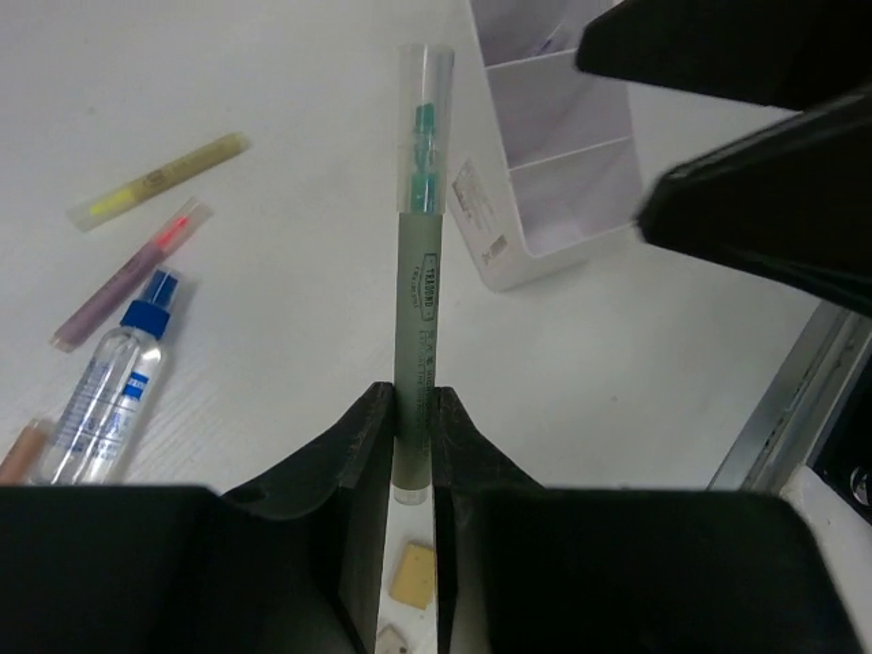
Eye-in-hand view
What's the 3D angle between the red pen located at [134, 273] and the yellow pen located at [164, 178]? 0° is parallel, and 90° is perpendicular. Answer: 18°
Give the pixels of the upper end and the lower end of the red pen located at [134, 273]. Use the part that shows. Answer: [204, 203] and [58, 349]
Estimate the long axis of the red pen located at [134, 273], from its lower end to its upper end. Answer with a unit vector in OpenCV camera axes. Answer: x=0.54, y=-0.76, z=0.35
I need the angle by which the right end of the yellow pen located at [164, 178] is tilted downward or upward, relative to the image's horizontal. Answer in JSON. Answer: {"direction": "up", "degrees": 27}
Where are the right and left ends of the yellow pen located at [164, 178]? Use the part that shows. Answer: [247, 137] and [73, 223]
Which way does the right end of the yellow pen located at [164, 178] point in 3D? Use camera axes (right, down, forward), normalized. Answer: x=0.77, y=-0.55, z=0.33
